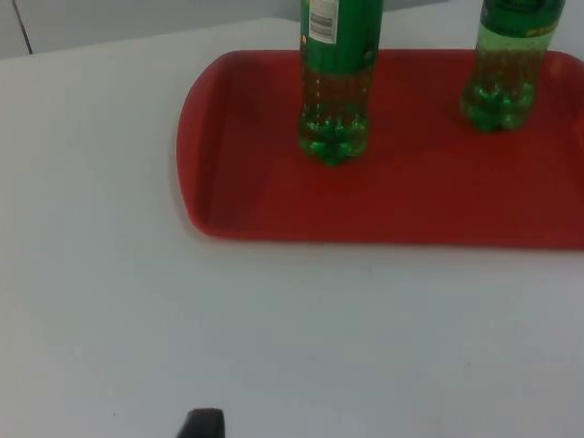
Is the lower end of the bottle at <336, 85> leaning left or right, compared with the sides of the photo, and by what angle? 4 degrees left.
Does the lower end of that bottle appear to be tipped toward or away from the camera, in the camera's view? Away.
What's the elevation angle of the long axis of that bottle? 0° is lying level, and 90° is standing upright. 86 degrees.
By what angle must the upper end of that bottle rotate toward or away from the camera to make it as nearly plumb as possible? Turn it 4 degrees away from the camera.
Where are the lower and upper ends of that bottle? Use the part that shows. <330, 164> and <342, 0>
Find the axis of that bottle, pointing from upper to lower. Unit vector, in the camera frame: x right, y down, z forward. x=0.00, y=0.64, z=0.77
